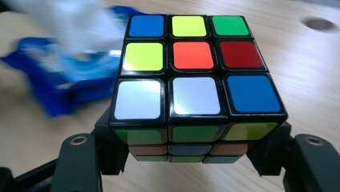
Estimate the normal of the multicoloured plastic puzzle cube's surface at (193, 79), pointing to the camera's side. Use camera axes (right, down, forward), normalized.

(-0.02, -0.48, -0.88)

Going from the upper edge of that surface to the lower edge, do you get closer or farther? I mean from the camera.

Closer.

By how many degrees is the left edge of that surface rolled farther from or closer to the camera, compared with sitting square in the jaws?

Farther from the camera by 2°.

